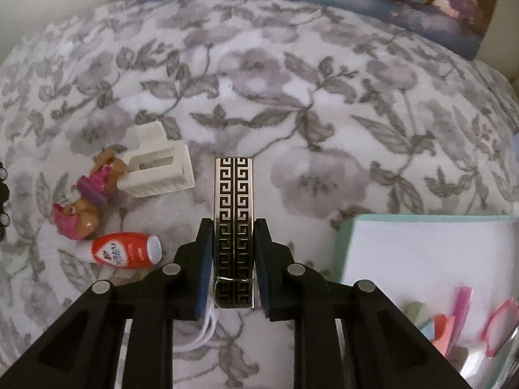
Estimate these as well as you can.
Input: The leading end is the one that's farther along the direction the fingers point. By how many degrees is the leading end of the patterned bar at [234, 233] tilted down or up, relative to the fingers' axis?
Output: Up by 56 degrees.
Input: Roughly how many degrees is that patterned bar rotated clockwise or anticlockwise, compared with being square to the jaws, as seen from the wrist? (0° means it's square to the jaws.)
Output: Anticlockwise by 1 degree.
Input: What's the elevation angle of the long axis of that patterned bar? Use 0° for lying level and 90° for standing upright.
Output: 3 degrees.
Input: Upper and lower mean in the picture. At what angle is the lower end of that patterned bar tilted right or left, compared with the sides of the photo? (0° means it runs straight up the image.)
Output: Right by 1 degree.
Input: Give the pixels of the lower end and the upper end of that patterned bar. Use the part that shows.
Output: [235, 308] and [232, 156]
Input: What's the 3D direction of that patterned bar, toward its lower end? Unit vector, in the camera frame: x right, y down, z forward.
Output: [0.05, 0.98, -0.20]
